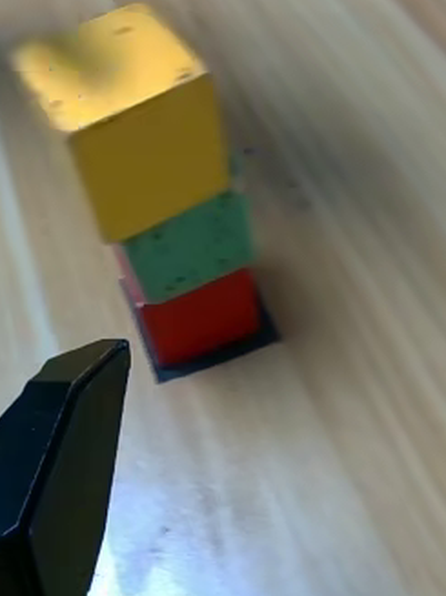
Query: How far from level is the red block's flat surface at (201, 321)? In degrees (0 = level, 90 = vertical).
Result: 89 deg
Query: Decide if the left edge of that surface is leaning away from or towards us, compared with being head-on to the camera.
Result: towards us
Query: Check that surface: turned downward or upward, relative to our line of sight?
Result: downward
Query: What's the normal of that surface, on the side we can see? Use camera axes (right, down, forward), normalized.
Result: (0.35, 0.71, -0.62)
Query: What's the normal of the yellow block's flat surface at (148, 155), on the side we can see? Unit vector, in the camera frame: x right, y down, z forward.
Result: (0.42, 0.66, -0.62)
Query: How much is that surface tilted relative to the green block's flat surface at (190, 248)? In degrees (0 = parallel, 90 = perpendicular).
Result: 4 deg
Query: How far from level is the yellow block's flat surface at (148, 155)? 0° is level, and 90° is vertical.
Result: 89 deg
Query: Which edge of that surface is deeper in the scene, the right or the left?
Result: the right edge
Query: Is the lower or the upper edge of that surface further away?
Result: the lower edge
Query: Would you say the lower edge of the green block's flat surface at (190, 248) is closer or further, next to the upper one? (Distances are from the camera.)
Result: further
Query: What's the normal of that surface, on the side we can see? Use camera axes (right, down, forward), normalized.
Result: (0.35, 0.69, -0.63)
